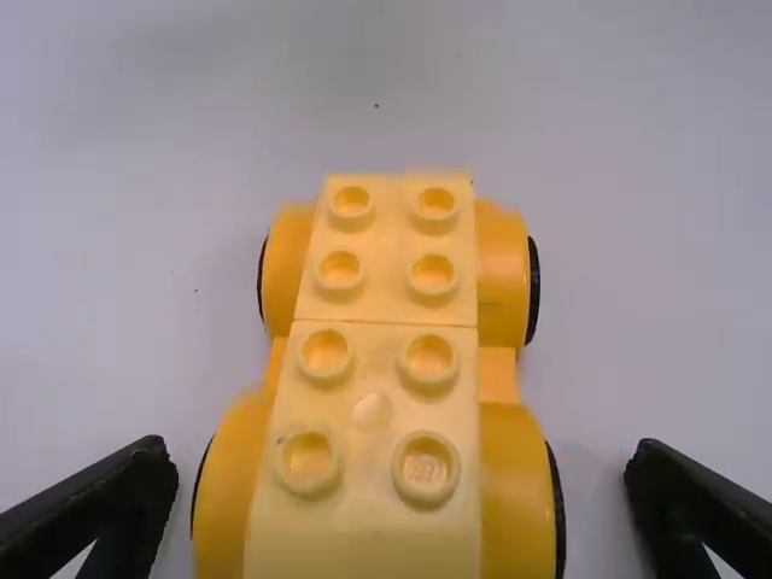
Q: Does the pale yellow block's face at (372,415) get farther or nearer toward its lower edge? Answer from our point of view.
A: nearer
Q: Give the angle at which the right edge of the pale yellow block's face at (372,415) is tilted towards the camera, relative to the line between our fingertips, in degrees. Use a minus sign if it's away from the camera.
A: 3
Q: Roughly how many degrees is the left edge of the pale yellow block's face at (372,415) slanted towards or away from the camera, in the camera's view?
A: 6° away
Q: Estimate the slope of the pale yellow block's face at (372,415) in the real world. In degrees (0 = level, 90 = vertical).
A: 2°
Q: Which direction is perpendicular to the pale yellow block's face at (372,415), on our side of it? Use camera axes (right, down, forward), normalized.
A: [-0.07, -0.53, -0.85]
